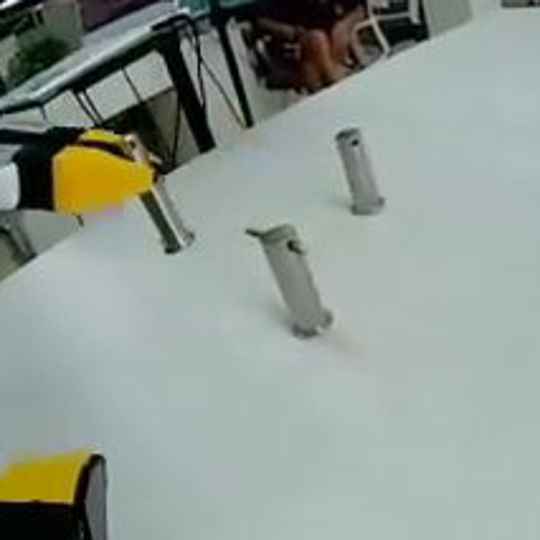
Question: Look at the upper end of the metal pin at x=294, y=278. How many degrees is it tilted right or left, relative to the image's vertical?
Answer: left by 20°

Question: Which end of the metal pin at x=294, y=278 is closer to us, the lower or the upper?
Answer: the upper end

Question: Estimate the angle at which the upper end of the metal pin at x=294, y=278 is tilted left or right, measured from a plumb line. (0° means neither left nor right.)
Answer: 0°

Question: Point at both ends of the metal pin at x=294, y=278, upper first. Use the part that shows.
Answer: x=273, y=220 and x=315, y=335

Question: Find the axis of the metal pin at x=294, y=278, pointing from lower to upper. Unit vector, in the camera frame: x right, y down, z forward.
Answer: [-0.32, -0.81, -0.49]

